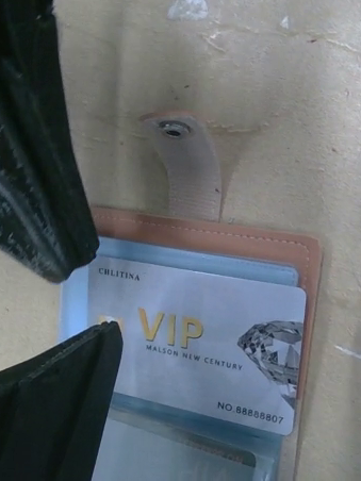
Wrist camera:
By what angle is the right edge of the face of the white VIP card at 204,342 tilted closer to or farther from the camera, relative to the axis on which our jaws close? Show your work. Normal (right, down, forward): [-0.44, 0.12, -0.89]
Line between the fingertips: [0.99, 0.00, -0.15]
Result: 18° closer
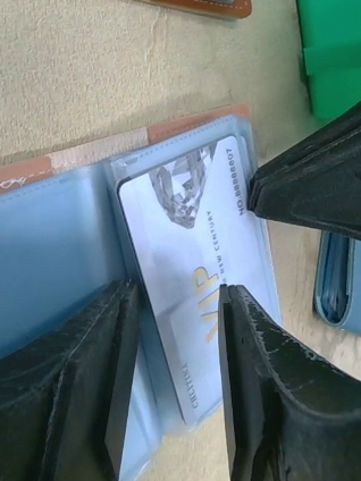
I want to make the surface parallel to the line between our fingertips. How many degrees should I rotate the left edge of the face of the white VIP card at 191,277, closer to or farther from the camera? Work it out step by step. Normal (right, down, forward): [0.65, 0.19, -0.73]
Line between the fingertips: [1.00, 0.01, -0.03]
Result: turn it 43° farther from the camera
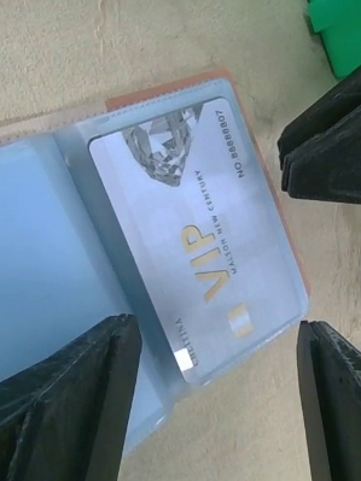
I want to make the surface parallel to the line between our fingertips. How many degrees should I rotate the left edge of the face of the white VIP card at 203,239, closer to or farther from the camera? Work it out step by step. Normal (right, down, forward): [0.47, -0.01, -0.88]
Line between the fingertips: [0.99, 0.01, -0.11]
Result: turn it 34° farther from the camera
